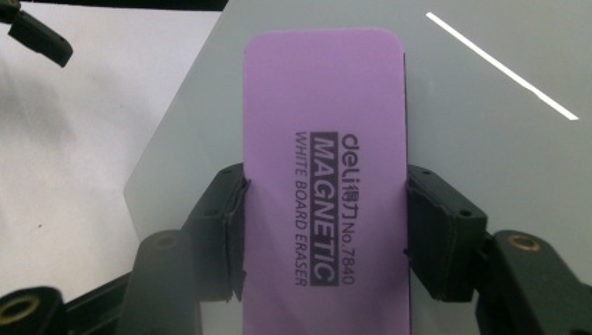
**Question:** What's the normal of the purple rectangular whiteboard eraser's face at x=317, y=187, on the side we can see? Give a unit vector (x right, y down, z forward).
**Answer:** [-0.10, -0.04, -0.99]

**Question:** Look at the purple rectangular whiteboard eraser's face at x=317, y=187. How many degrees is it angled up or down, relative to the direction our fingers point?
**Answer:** Up by 20 deg

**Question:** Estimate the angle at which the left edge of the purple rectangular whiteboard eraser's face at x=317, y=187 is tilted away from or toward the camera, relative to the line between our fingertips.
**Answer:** Away from the camera by 6 deg

